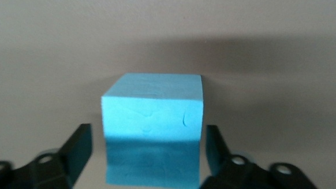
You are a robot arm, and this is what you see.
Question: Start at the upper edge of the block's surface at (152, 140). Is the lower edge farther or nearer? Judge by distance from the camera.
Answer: farther

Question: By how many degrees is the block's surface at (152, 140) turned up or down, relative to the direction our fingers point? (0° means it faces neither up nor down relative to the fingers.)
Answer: 2° down

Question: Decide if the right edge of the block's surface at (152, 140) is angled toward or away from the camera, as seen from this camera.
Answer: toward

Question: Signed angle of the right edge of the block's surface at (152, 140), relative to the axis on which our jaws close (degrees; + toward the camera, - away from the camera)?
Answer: 7

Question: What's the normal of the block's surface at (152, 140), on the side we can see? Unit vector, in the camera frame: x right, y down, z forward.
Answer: [-0.09, 0.33, -0.94]

